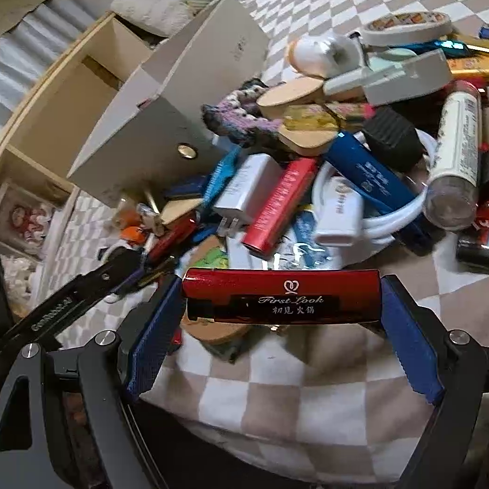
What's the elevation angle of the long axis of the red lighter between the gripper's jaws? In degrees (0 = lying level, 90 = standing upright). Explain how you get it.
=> Ends: left <182, 296>; right <381, 293>
Axis, right to left (right, down, forward): x=-0.98, y=0.01, z=0.17
Up: x=-0.66, y=-0.37, z=-0.66
Result: 32°
